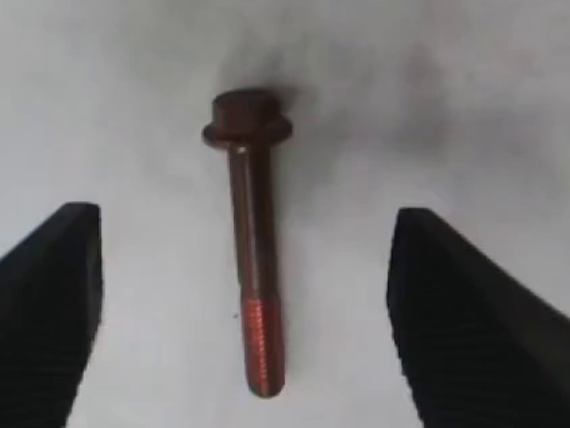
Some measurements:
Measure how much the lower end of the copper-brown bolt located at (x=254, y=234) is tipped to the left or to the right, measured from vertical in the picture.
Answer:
5° right
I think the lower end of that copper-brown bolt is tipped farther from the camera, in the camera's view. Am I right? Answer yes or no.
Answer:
Yes
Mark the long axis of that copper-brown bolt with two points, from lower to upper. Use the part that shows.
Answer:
(x=268, y=397) and (x=243, y=89)
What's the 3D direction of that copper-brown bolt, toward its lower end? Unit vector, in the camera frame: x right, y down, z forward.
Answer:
[0.05, 0.89, 0.46]
